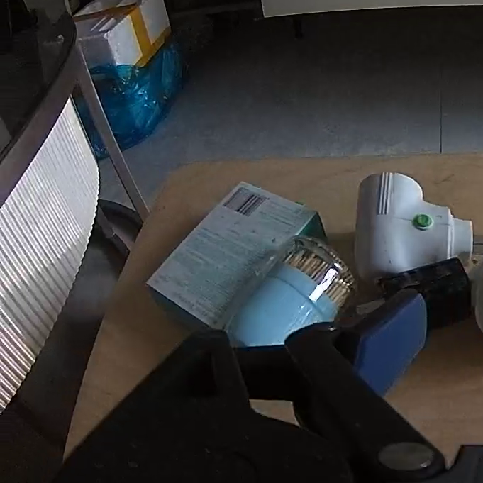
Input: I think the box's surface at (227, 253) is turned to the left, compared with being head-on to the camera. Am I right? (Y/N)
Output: Y
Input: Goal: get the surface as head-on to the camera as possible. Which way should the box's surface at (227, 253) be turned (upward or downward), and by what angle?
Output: Turn it 45° downward
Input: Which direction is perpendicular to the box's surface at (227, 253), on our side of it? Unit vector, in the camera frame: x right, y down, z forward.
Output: x=-0.32, y=-0.68, z=-0.66
